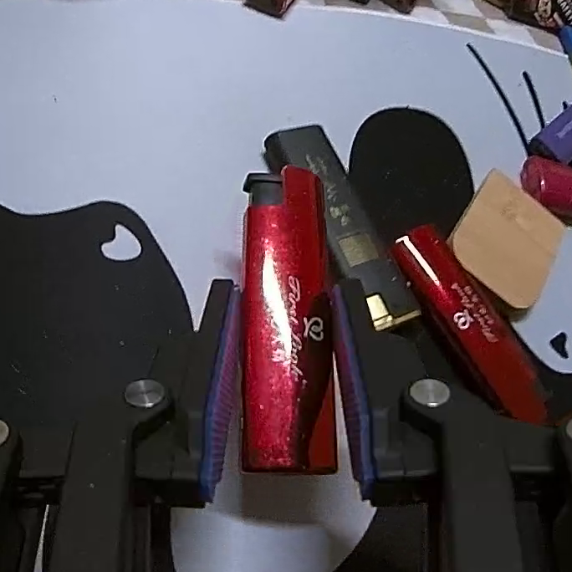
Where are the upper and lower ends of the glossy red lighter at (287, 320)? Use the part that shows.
(283, 166) and (290, 474)

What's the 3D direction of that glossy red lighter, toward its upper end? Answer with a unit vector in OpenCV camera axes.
x=-0.02, y=-0.94, z=0.35

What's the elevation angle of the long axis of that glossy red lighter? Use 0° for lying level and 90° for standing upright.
3°.

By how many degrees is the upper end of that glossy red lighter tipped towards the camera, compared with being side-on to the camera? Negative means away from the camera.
-18

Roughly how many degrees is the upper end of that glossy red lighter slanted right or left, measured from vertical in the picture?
1° left.

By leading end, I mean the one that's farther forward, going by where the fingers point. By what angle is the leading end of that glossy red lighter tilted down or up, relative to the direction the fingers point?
41° up.

